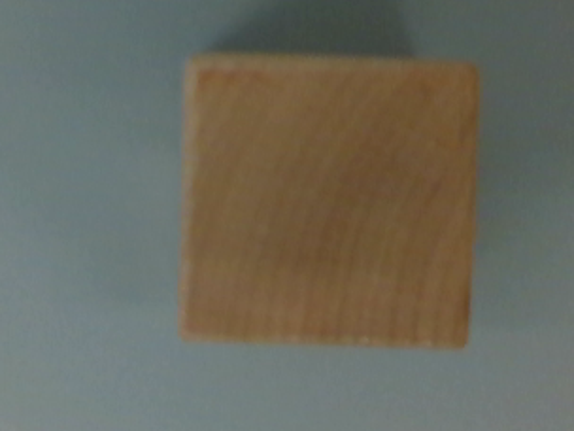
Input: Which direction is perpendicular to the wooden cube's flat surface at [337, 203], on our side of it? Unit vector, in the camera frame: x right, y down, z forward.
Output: x=0.08, y=0.12, z=-0.99
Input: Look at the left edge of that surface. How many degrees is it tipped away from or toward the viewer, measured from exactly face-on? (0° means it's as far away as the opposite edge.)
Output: 7 deg toward.
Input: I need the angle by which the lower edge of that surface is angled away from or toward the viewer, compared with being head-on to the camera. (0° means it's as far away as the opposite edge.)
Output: 6 deg away.
